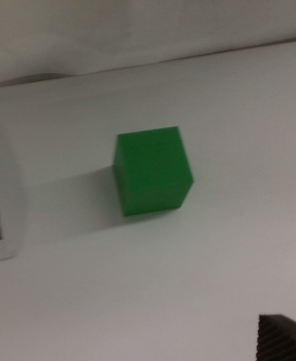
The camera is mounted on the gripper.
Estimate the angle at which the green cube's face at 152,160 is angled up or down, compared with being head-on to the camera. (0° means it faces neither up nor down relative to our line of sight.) up by 26 degrees
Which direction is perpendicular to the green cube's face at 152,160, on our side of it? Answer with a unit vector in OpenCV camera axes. [0.07, -0.40, -0.91]
